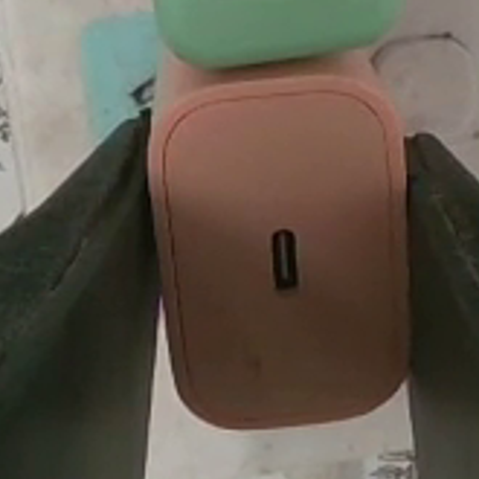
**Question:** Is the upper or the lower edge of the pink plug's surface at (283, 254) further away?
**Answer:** the lower edge

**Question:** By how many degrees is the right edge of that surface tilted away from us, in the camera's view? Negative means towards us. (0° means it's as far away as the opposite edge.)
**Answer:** 6

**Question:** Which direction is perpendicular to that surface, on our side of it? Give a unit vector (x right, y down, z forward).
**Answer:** (0.07, 0.41, -0.91)

